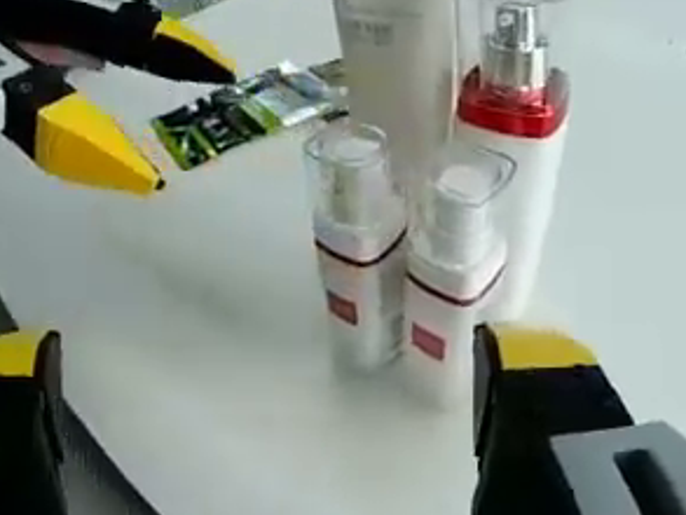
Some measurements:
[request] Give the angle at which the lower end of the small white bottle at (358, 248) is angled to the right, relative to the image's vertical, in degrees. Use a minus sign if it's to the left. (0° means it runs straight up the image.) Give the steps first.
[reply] Ends: lower (365, 371); upper (347, 124)
Result: 4
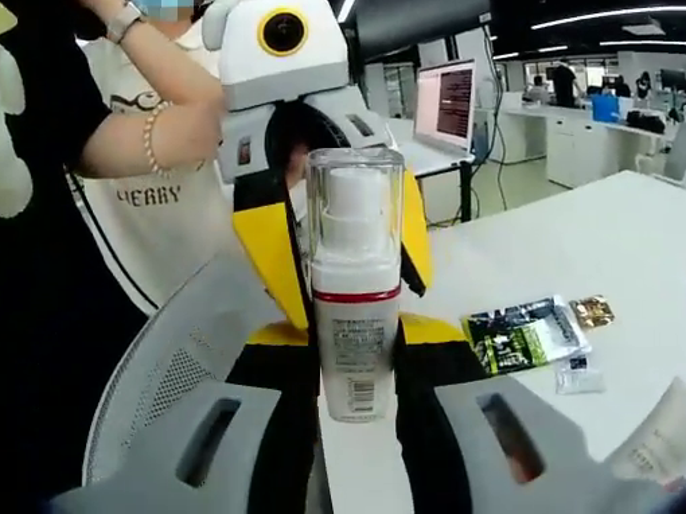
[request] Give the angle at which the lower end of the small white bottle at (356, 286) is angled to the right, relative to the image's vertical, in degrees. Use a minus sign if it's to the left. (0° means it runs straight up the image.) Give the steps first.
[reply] Ends: lower (354, 421); upper (358, 148)
Result: -1
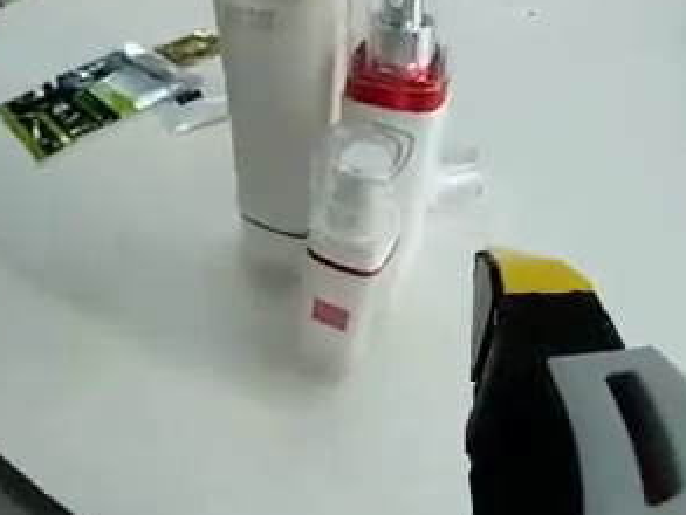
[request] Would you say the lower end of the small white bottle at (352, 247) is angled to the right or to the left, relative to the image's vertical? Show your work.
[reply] Ends: lower (329, 368); upper (366, 124)
Result: To the left.
